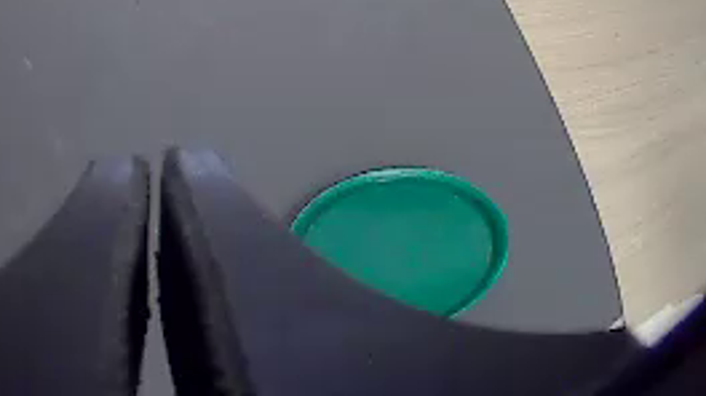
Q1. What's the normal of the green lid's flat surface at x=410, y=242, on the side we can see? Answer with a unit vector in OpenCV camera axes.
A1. (0.20, -0.53, -0.82)

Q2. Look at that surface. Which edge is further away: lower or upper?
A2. Upper

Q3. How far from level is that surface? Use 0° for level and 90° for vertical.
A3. 2 deg

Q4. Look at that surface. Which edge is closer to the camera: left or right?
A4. Left

